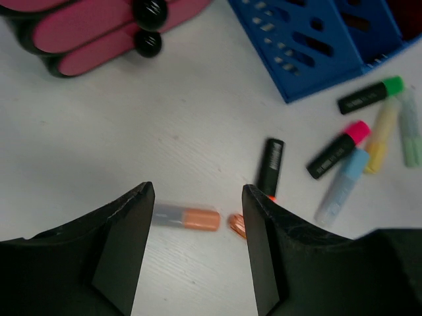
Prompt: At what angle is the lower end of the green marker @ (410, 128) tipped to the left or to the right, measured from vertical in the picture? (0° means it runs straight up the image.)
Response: right by 6 degrees

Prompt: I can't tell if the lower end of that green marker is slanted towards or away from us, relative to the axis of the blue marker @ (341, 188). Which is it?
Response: away

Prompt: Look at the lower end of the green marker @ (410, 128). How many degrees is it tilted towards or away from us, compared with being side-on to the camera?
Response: towards by 2 degrees

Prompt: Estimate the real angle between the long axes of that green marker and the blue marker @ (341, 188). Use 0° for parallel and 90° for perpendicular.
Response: 36 degrees

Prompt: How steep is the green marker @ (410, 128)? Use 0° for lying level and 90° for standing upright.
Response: 1 degree

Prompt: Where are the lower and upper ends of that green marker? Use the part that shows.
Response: (414, 167) and (406, 89)

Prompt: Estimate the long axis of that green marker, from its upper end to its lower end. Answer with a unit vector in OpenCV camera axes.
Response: [0.10, 1.00, -0.01]

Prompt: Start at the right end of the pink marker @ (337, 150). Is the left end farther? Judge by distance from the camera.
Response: no

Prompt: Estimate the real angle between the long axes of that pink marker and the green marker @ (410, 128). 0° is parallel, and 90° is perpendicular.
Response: 57 degrees

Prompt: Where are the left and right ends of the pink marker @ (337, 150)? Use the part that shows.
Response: (310, 174) and (366, 123)

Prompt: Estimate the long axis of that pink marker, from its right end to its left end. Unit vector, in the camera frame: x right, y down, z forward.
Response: [-0.76, 0.63, -0.18]

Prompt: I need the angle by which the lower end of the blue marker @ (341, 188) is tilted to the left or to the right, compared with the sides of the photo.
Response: left by 29 degrees

